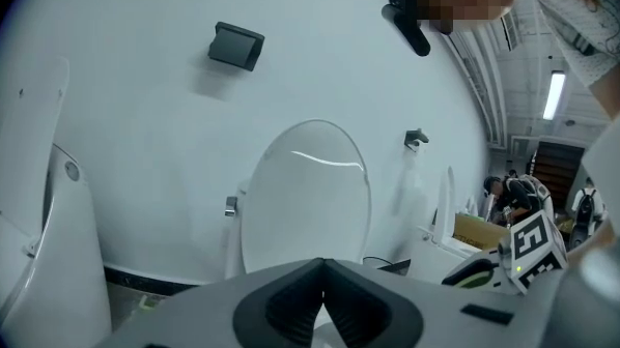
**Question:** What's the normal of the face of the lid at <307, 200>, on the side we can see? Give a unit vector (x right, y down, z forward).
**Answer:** [0.45, -0.07, -0.89]

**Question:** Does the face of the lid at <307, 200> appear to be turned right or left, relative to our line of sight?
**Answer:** right

